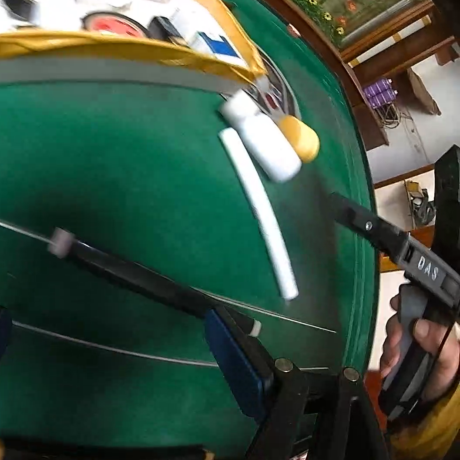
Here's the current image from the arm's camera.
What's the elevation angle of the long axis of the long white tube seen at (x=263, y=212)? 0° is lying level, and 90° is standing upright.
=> 0 degrees
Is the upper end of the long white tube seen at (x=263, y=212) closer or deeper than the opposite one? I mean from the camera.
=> closer
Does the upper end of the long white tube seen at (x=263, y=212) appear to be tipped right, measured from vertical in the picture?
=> no
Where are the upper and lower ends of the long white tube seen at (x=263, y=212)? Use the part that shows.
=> (x=225, y=128) and (x=289, y=300)
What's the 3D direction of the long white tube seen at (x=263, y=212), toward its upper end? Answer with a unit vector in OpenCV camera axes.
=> x=-0.37, y=-0.92, z=-0.14
